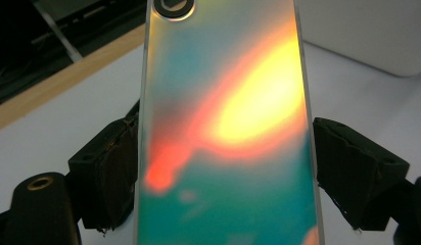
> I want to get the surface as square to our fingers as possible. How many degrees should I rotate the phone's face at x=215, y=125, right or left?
0 deg
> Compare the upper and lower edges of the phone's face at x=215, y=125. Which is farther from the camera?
upper
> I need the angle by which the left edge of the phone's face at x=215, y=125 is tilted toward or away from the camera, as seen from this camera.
toward by 3 deg
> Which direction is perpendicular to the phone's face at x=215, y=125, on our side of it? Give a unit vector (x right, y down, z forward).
(0.02, -0.21, -0.98)
